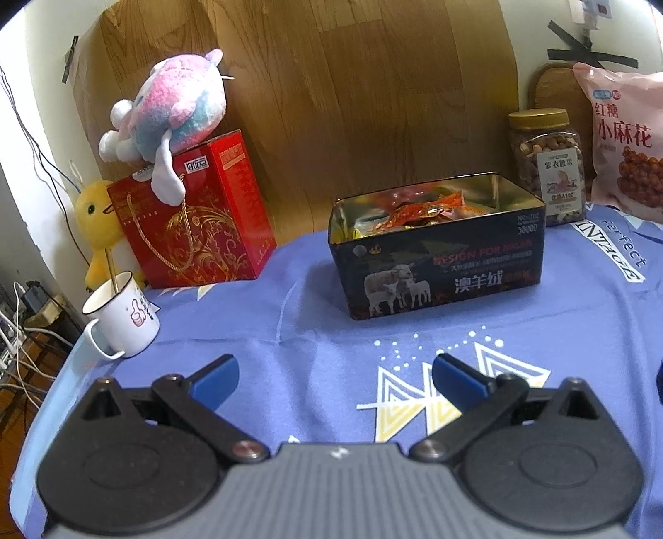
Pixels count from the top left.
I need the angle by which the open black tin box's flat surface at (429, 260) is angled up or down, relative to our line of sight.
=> 29° down
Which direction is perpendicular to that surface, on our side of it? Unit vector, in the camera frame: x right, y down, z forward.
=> (-0.05, 0.49, -0.87)
